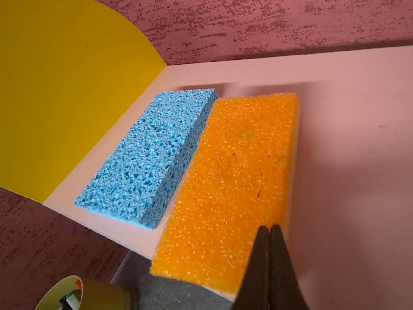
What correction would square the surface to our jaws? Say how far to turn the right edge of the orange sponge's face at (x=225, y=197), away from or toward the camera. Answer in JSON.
{"turn": "away", "degrees": 16}
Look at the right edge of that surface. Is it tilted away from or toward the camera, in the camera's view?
toward
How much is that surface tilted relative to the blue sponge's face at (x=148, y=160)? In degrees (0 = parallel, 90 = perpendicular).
1 deg
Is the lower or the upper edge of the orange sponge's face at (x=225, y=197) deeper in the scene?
the upper edge
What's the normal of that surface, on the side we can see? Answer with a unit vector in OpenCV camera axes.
(-0.47, -0.56, -0.69)
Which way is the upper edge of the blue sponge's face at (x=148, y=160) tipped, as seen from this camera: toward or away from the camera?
away
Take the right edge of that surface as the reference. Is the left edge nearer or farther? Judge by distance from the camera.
farther
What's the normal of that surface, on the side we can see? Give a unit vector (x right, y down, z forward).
(-0.49, -0.55, -0.68)
